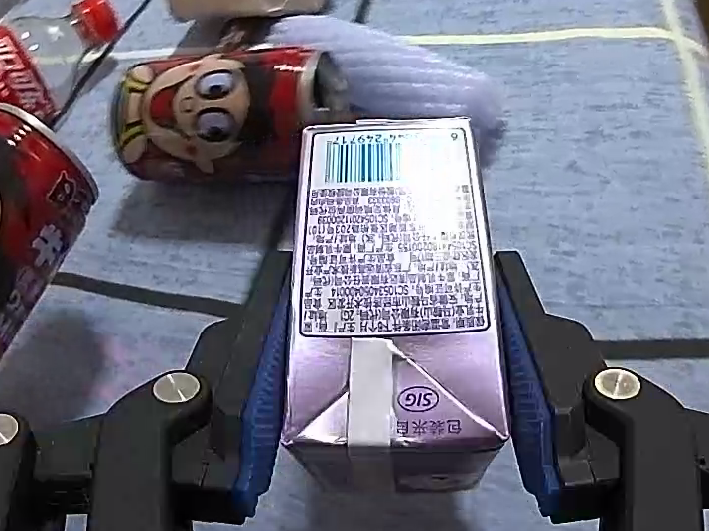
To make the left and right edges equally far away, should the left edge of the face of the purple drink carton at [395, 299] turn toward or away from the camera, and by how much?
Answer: Turn it 2° toward the camera
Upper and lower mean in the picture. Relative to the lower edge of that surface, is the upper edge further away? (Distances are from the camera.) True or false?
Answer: True
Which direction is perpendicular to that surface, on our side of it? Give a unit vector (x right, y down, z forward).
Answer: [-0.09, -0.49, -0.86]
